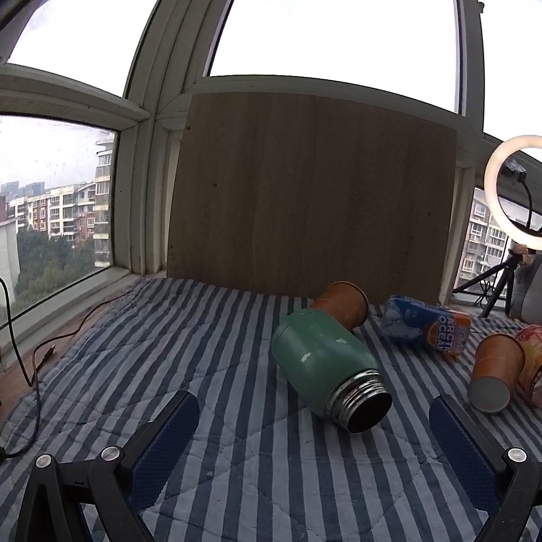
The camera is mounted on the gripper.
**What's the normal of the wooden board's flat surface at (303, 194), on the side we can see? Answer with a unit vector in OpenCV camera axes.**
(-0.11, 0.13, -0.99)

